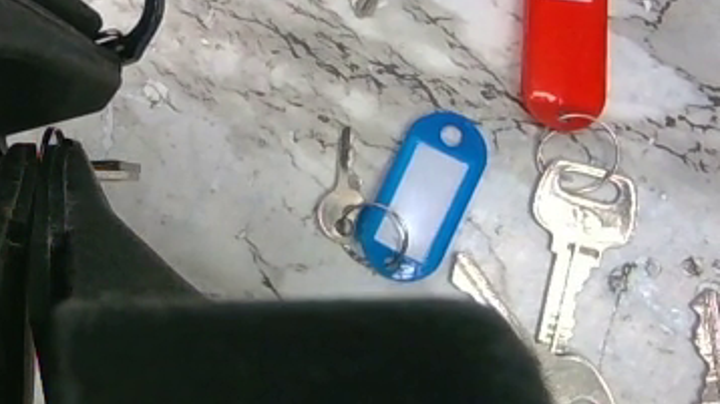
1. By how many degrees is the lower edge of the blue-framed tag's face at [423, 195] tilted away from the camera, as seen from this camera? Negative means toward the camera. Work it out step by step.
Normal (right, down, forward): x=0.16, y=-0.07, z=-0.98
Result: -5
